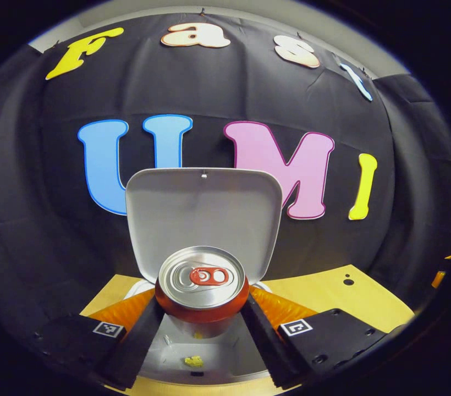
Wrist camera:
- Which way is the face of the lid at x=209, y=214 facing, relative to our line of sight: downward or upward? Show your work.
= Normal (right, down, forward): (0.14, 0.25, -0.96)
Result: Down
